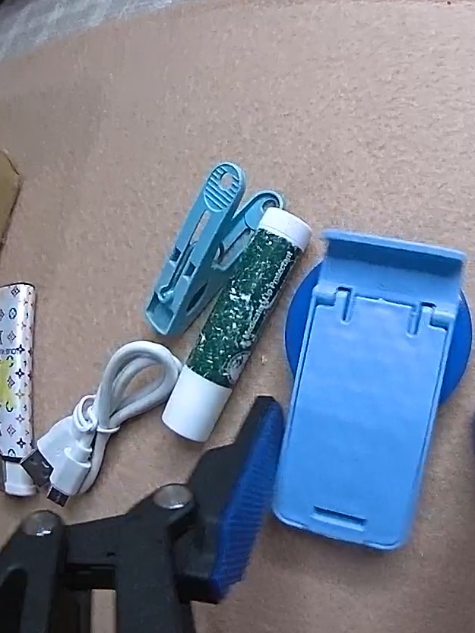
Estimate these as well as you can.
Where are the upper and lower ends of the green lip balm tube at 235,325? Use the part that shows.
293,215 and 181,437

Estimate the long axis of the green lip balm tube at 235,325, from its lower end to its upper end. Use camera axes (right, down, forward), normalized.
(0.46, -0.89, -0.03)

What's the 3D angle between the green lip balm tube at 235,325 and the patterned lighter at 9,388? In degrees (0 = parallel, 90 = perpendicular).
29 degrees

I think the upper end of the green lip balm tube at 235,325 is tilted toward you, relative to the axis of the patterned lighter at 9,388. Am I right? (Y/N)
Y

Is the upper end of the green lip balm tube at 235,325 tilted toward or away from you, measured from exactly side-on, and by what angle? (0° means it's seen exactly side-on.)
toward by 3 degrees

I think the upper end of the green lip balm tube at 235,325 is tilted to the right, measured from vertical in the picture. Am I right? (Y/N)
Y

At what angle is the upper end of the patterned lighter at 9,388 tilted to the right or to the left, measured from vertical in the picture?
right by 1 degree

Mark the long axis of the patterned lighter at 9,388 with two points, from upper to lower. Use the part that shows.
18,281 and 13,497

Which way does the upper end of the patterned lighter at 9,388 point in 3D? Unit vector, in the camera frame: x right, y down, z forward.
(0.02, -0.98, 0.21)

